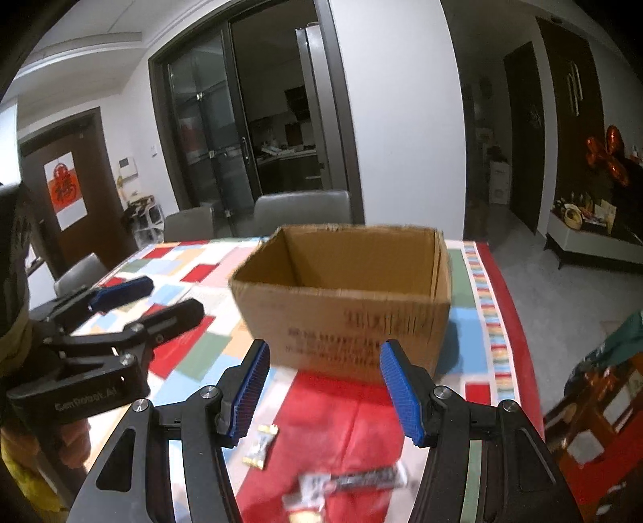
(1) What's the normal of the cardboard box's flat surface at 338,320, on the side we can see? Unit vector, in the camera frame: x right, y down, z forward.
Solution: (-0.33, 0.53, -0.78)
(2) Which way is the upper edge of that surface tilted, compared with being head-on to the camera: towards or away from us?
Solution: Towards us
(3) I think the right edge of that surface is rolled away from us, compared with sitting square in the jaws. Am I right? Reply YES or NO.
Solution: NO
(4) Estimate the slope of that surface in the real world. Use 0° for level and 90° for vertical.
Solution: 89°
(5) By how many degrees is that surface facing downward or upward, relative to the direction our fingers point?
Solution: 23° downward
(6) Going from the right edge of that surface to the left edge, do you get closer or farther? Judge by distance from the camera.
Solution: Farther
